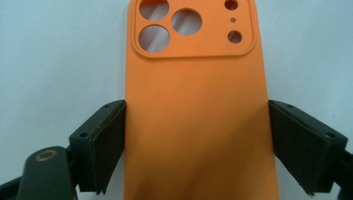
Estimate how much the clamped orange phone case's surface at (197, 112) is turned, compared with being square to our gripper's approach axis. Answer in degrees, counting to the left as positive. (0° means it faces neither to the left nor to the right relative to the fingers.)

2

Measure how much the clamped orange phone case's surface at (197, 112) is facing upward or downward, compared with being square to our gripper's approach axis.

up by 28°

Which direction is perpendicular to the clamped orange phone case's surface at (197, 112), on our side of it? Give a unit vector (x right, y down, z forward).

x=-0.03, y=-0.19, z=-0.98

